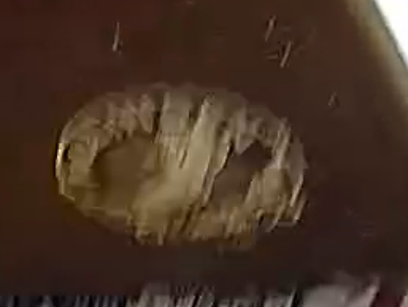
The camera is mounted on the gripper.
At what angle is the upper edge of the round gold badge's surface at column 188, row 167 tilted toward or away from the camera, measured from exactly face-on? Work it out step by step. Normal (right, down, forward): [-0.10, 0.82, -0.56]
Result: 56 degrees toward
